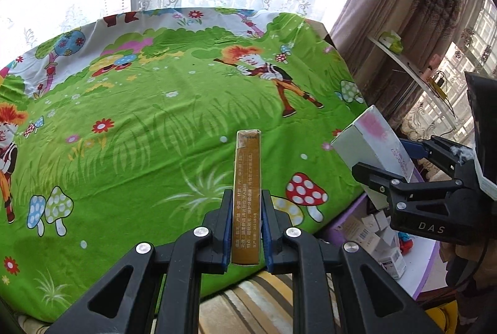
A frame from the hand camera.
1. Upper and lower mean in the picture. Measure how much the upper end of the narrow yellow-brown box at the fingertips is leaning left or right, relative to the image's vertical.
2° right
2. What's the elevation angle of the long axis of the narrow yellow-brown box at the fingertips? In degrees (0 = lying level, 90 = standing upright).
11°
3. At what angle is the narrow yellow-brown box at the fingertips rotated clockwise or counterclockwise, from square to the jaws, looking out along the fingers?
3° clockwise
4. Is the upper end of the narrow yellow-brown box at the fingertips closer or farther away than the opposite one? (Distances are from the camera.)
farther away
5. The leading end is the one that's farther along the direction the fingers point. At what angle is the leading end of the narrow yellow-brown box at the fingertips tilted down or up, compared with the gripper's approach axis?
49° up
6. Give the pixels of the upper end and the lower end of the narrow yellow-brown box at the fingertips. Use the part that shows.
x=249, y=129 and x=244, y=265
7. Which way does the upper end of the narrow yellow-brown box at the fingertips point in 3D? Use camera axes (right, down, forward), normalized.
[0.03, -0.94, 0.33]
